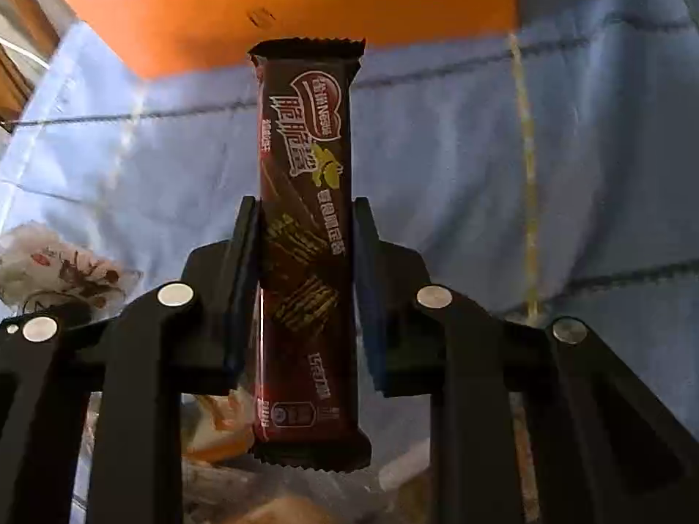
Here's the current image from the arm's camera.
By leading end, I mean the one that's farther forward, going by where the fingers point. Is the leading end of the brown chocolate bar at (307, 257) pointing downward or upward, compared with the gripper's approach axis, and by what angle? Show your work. Ends: upper (310, 39); lower (303, 471)
Axis, lower to upper (right, down, forward): (0.00, -1.00, 0.00)
Fingers: (-0.09, -0.59, 0.80)
Result: 54° up
